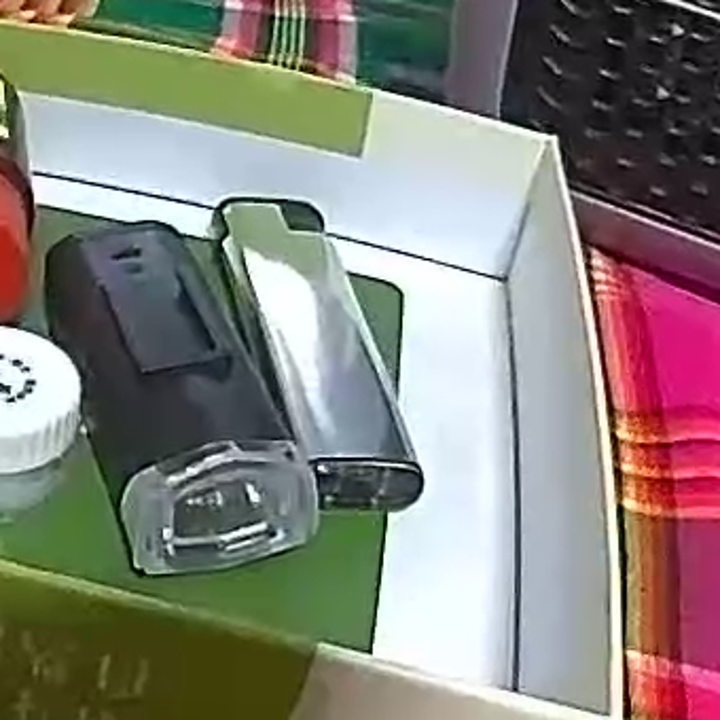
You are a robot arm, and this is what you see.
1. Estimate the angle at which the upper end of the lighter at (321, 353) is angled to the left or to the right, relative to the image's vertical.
21° left.
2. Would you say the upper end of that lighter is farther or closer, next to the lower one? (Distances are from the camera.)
Farther.
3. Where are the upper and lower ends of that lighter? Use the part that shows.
(254, 192) and (381, 517)
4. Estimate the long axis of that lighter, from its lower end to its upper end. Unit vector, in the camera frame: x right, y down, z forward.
[-0.26, -0.63, 0.73]
